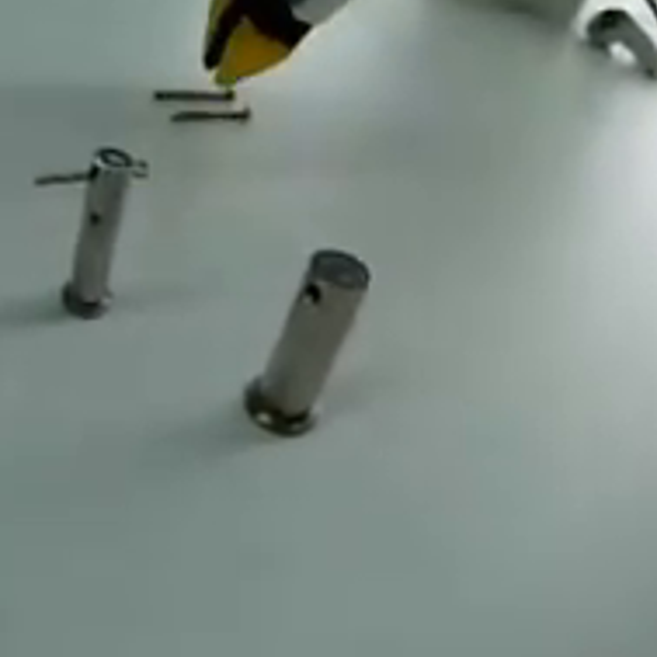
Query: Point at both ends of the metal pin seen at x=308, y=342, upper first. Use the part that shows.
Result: x=346, y=253 and x=269, y=431
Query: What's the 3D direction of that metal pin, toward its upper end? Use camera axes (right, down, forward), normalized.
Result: x=0.31, y=-0.70, z=-0.64
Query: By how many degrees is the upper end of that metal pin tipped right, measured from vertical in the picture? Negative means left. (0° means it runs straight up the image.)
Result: 24
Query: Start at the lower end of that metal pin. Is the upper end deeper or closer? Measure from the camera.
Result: Closer
